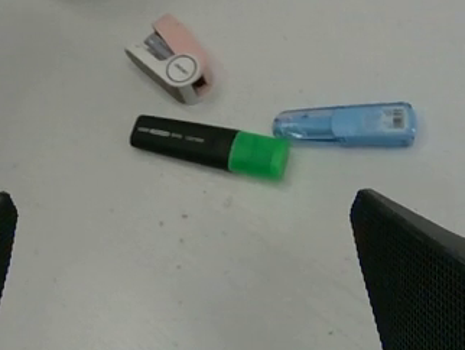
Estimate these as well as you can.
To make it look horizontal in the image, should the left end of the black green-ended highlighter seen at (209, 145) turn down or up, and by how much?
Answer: turn it 13 deg down
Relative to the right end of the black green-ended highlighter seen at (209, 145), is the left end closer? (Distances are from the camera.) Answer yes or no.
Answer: no
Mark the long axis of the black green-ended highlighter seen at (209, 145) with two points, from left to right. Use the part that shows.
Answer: (132, 127) and (286, 163)
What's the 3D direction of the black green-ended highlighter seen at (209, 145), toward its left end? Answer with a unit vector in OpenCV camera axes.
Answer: [-0.92, -0.23, 0.32]
